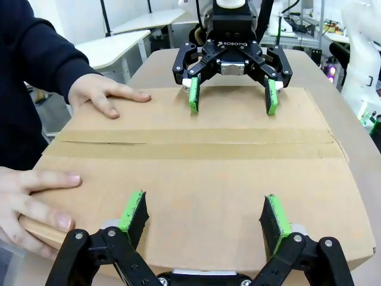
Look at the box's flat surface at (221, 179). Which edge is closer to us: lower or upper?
The lower edge.

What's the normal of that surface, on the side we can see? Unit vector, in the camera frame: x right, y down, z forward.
(-0.12, -0.77, -0.63)

